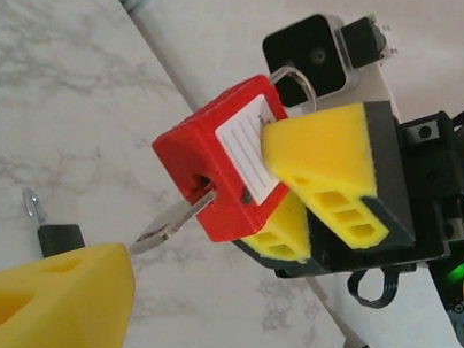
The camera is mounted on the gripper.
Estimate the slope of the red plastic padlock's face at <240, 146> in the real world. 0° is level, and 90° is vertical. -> 25°
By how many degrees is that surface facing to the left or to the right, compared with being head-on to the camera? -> 50° right
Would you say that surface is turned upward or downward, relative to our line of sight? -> up
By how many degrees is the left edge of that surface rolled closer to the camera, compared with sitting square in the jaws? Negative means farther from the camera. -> 54
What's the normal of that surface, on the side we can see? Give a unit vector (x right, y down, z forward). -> (0.72, -0.23, -0.65)
